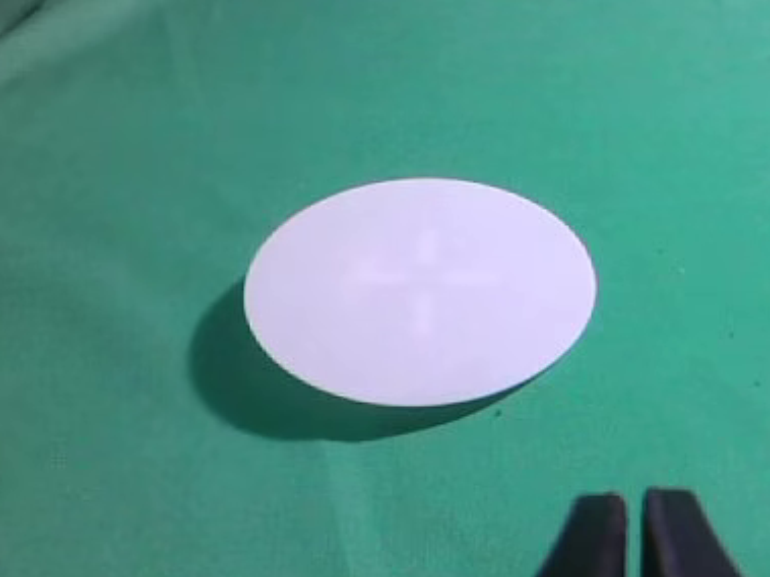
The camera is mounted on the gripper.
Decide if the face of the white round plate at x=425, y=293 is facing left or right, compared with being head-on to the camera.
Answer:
left
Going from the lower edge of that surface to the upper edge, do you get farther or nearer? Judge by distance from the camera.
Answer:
farther
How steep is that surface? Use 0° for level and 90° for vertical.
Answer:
5 deg
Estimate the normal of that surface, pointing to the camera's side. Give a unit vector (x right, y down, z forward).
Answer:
(-0.12, -0.75, -0.65)
